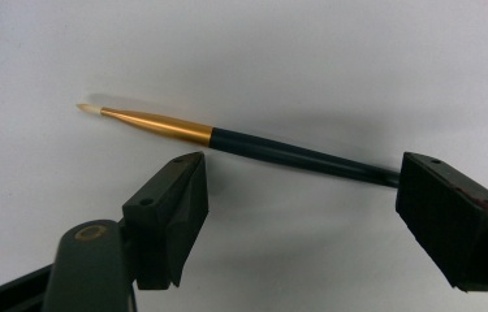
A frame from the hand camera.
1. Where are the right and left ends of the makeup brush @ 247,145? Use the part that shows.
398,182 and 77,105
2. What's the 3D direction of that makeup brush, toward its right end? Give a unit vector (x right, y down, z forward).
x=0.97, y=0.23, z=0.04
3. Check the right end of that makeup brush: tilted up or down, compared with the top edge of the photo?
Down
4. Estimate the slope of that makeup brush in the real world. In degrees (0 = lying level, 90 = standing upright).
0°
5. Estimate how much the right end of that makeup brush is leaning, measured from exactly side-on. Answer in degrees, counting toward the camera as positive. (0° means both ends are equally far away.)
-3
